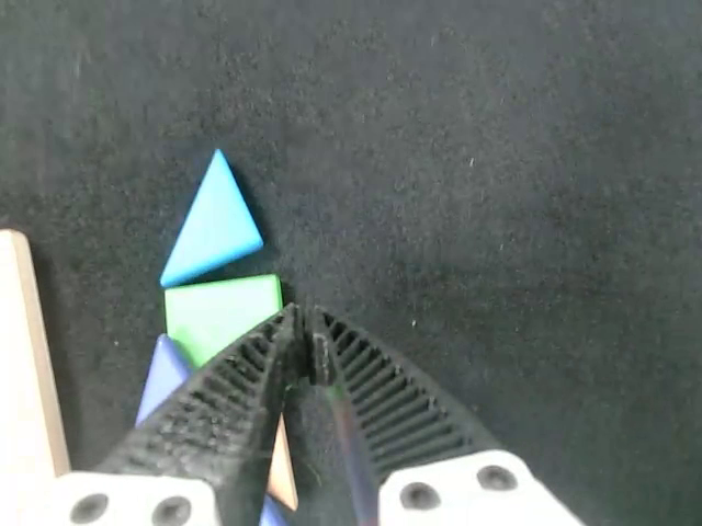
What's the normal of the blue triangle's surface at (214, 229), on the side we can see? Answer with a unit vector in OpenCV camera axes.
[-0.02, -0.13, -0.99]

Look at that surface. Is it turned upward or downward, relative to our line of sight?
up

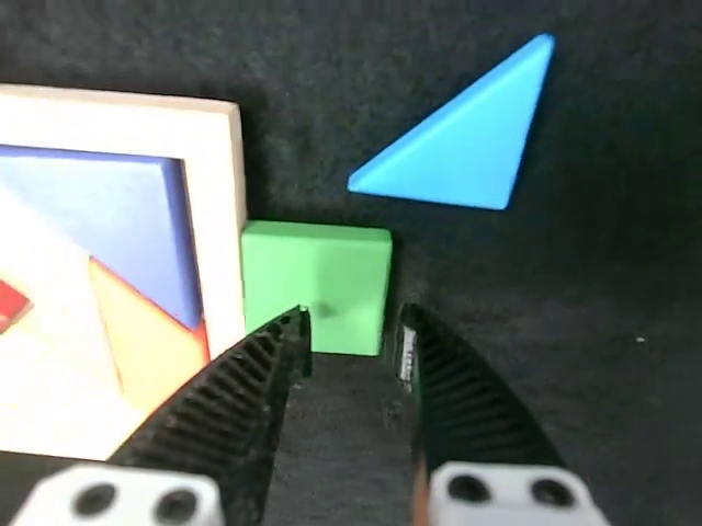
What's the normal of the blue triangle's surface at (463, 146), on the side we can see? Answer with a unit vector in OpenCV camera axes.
[-0.11, 0.52, -0.85]

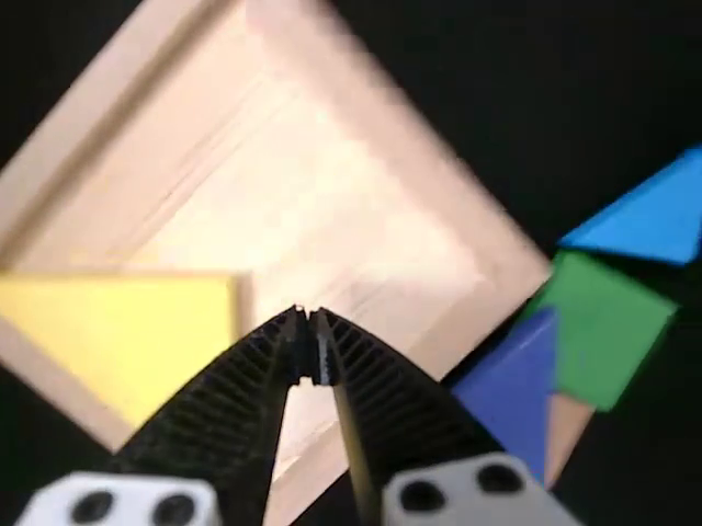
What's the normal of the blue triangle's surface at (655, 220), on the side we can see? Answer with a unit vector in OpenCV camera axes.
[0.02, 0.19, -0.98]

